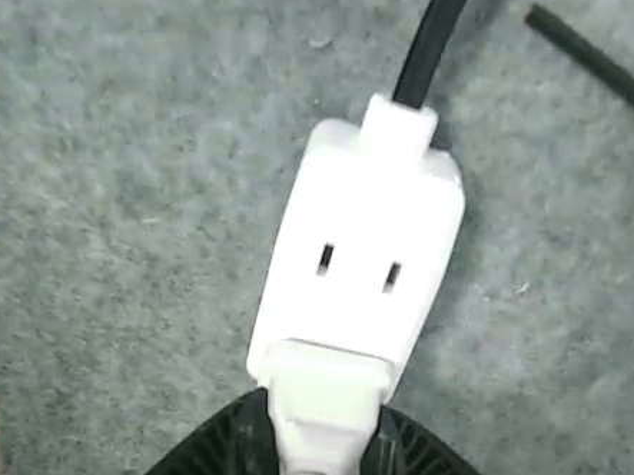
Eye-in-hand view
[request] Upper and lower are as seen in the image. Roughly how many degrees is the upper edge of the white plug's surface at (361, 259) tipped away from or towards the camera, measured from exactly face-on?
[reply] 21 degrees towards the camera.
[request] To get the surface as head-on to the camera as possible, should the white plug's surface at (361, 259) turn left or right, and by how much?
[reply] Turn it 6 degrees right.
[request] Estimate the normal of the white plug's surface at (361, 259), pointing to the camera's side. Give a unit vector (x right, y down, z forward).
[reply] x=-0.16, y=0.33, z=-0.93
